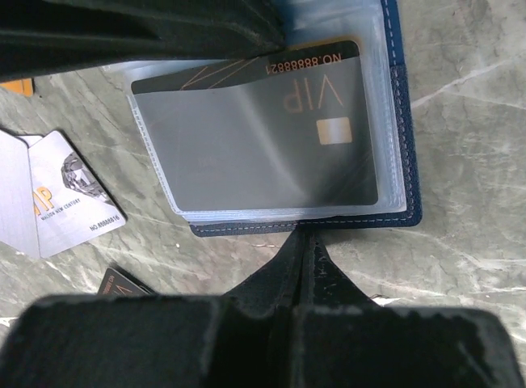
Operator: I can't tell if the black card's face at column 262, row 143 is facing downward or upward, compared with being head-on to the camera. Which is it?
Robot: Downward
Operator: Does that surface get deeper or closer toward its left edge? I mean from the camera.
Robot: Deeper
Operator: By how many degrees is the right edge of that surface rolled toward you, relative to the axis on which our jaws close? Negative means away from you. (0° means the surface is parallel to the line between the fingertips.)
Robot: 12
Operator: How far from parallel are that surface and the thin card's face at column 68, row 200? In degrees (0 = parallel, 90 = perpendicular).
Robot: 4°
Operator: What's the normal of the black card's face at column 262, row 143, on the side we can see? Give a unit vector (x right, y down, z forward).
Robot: [-0.35, 0.44, -0.82]
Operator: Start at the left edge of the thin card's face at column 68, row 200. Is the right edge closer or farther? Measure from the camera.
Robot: Closer
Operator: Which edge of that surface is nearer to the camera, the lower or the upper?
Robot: The upper edge
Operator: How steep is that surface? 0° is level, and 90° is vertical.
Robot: 0°
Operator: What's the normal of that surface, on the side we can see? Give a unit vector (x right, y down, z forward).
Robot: [-0.40, 0.45, -0.79]
